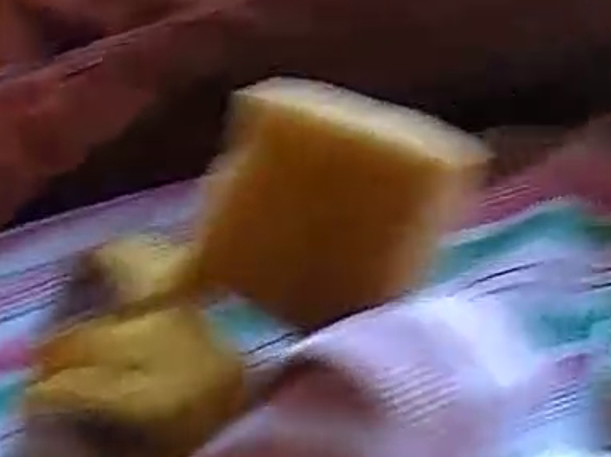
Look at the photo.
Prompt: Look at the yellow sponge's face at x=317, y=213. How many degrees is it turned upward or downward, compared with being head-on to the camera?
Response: 4 degrees down.

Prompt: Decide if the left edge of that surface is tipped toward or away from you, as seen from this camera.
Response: Away.

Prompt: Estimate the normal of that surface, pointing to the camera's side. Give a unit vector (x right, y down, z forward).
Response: (-0.41, 0.07, -0.91)

